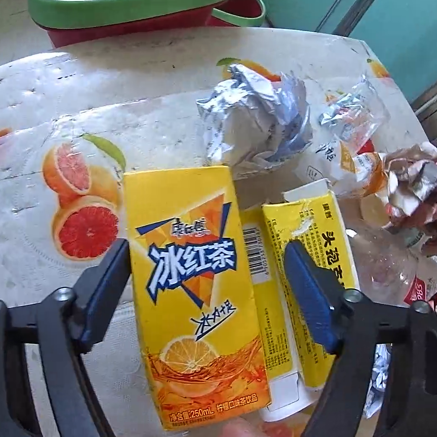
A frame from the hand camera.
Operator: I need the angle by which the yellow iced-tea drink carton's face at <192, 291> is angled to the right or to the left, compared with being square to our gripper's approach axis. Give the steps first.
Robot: Normal (right, down, forward): [0.24, -0.23, -0.94]
Fingers: [-0.05, -0.42, 0.91]
Result: Right by 14°
